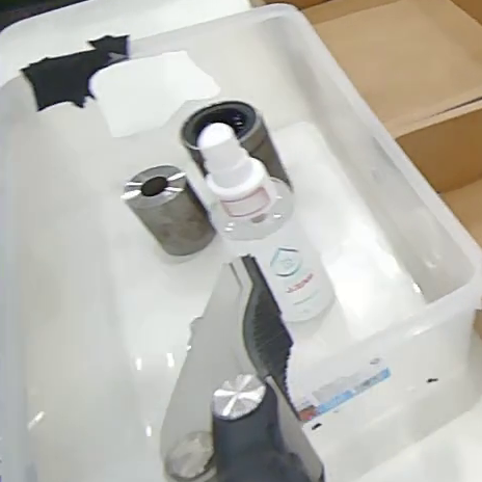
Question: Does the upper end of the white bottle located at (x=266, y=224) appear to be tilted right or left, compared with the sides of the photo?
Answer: Left

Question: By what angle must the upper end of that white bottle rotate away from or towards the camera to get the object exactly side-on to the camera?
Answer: Turn it 42° away from the camera

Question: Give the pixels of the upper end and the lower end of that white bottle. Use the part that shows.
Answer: (x=205, y=126) and (x=323, y=313)

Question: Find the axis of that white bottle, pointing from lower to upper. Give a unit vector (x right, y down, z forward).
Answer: (-0.40, -0.64, -0.65)

